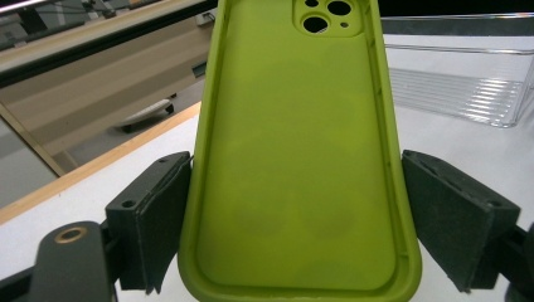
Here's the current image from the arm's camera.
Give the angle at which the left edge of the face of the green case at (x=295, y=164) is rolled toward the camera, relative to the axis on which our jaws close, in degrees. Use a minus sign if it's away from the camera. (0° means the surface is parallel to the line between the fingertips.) 0
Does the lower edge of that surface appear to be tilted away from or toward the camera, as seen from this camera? Toward the camera.
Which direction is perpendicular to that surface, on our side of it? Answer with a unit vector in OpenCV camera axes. x=0.00, y=-0.38, z=-0.93
